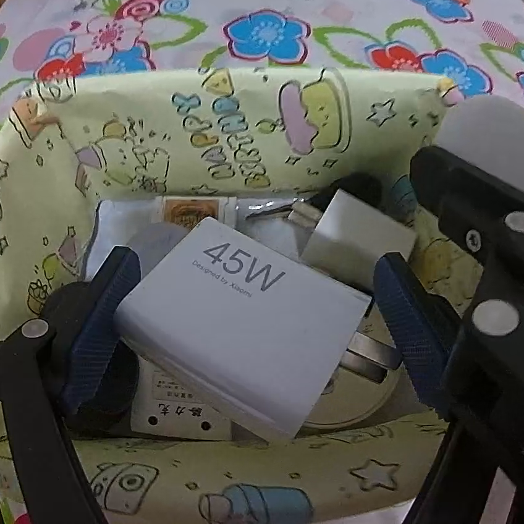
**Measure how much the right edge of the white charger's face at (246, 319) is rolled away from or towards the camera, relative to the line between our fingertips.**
away from the camera by 2 degrees

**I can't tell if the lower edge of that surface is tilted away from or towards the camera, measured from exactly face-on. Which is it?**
towards the camera

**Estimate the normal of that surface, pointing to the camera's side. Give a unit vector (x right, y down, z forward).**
x=0.06, y=-0.46, z=-0.88

